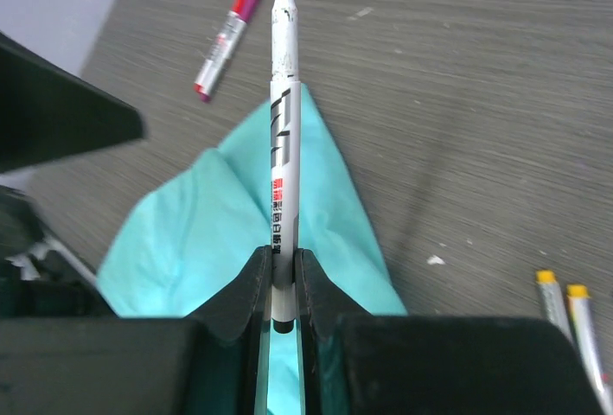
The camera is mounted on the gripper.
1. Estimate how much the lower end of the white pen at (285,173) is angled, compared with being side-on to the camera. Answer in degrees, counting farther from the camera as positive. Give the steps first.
Ends: lower (284,332); upper (286,0)
Axis, upper to lower (right, down, forward): [-0.02, 0.96, 0.28]
Result: 14
